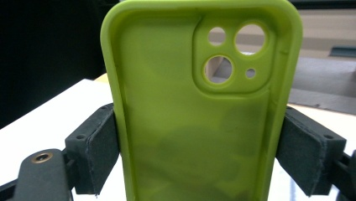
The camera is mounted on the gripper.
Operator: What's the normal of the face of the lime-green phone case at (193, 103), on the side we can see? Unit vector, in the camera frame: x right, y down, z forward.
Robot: x=0.01, y=0.35, z=-0.94
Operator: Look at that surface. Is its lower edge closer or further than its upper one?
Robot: Further
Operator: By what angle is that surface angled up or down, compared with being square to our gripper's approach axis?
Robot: 2° down
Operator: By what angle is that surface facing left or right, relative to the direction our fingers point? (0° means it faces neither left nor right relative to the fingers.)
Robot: 0°
